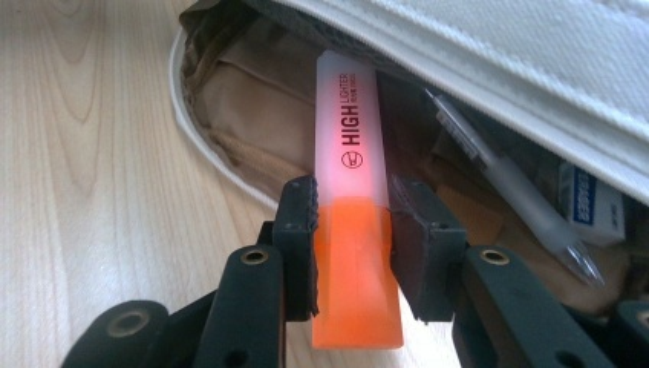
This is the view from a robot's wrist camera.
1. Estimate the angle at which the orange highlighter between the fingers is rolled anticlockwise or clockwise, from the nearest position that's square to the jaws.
Anticlockwise by 2°
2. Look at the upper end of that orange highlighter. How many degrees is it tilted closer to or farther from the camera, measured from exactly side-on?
Farther from the camera by 28°
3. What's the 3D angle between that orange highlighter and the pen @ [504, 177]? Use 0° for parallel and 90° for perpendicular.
30°
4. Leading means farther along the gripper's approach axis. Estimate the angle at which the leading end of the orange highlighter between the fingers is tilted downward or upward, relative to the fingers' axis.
Upward by 47°
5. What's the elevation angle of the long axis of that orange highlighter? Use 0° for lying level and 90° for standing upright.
1°
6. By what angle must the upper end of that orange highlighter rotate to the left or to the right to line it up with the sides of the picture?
Turn it to the right by 3°
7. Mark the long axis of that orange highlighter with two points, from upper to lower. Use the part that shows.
[343, 49] and [360, 348]
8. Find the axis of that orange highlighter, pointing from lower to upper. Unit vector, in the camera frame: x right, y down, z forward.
[-0.02, -0.90, 0.43]
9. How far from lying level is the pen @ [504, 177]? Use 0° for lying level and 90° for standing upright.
0°
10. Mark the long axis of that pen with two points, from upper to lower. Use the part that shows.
[424, 89] and [601, 284]
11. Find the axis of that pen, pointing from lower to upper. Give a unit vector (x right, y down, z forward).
[-0.52, -0.78, 0.35]
